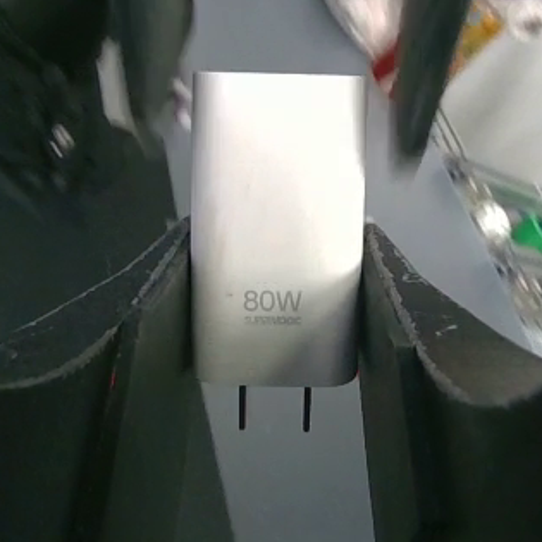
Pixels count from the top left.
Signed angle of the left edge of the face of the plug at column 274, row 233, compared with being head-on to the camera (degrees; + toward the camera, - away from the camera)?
-3
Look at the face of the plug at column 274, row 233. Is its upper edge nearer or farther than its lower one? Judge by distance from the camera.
Nearer
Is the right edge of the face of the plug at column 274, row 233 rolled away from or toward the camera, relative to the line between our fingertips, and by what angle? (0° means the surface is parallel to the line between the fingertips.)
1 degree away
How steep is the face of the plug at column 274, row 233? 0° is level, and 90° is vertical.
62 degrees
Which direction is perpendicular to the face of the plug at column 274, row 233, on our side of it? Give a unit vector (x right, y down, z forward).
(-0.05, 0.21, -0.98)
